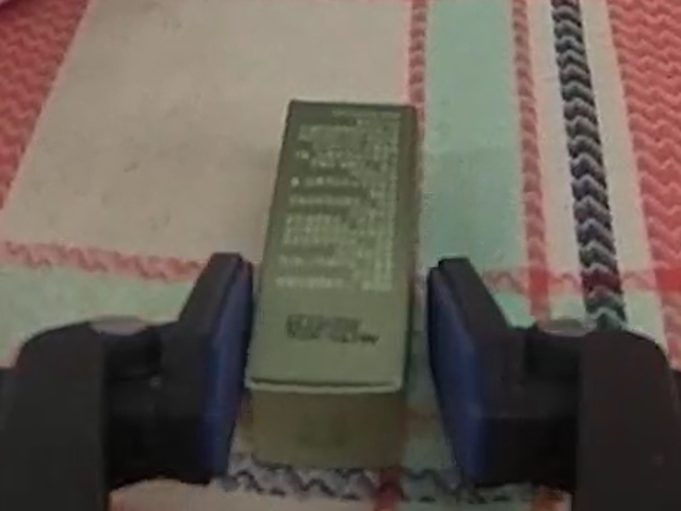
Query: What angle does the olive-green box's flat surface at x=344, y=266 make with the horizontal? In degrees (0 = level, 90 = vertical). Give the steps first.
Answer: Normal (right, down, forward): (-0.04, -0.70, -0.72)
Up: (-0.08, -0.65, -0.75)
Result: 4°.
